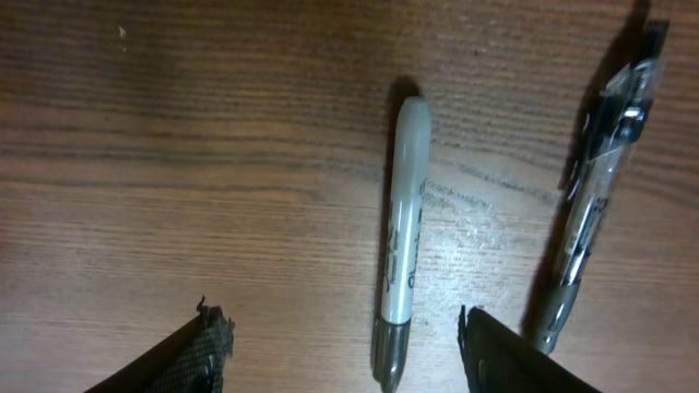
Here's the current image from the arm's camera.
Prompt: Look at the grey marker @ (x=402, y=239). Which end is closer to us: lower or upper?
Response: the upper end

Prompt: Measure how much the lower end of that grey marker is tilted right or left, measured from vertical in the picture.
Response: 6° left

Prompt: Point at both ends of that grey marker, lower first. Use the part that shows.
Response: (x=385, y=392) and (x=417, y=97)

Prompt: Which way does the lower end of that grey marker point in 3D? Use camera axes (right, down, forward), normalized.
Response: [-0.03, 0.91, 0.42]

